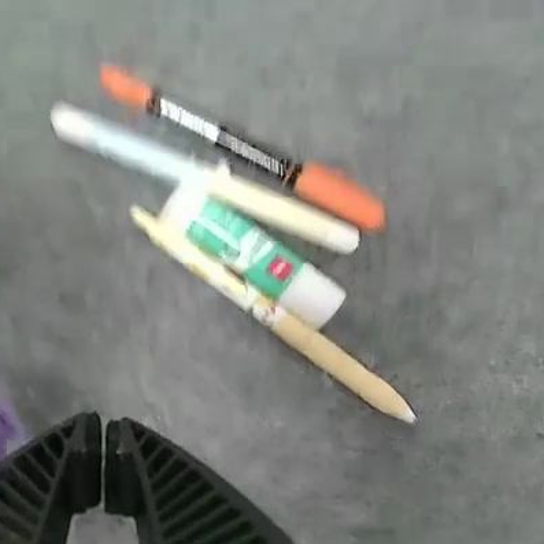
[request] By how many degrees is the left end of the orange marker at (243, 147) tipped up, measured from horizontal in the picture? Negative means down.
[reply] 27
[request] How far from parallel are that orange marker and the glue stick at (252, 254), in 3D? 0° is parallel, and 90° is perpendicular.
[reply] 7 degrees
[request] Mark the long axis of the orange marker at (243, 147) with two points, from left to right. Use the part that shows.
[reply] (98, 74) and (388, 219)
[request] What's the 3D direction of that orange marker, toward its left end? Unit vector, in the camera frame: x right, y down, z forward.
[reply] x=-0.88, y=-0.47, z=0.00
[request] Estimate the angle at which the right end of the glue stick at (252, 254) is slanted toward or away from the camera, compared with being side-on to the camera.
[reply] 3 degrees toward
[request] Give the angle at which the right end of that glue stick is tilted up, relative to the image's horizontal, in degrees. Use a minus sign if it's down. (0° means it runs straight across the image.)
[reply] -35
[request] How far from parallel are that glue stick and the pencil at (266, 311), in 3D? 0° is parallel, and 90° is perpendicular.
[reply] 1 degree
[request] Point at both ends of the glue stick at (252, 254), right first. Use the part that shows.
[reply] (335, 312) and (170, 197)
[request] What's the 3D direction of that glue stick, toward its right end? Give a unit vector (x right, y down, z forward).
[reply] x=0.82, y=0.58, z=-0.01
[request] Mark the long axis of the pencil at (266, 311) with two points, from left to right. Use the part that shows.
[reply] (129, 211) and (415, 420)
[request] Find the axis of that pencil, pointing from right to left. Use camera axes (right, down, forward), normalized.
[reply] x=-0.80, y=-0.60, z=0.01
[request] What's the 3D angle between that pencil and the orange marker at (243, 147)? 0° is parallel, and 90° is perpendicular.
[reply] 8 degrees
